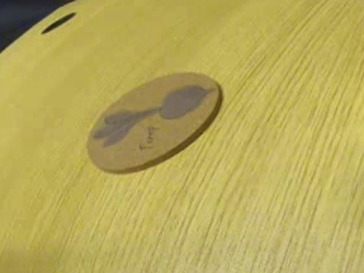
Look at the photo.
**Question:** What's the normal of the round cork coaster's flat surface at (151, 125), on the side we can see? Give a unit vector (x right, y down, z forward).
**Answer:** [-0.46, -0.62, -0.63]

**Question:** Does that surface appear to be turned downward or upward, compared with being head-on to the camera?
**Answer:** upward

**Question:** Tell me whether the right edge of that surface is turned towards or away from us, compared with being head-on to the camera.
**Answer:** towards us

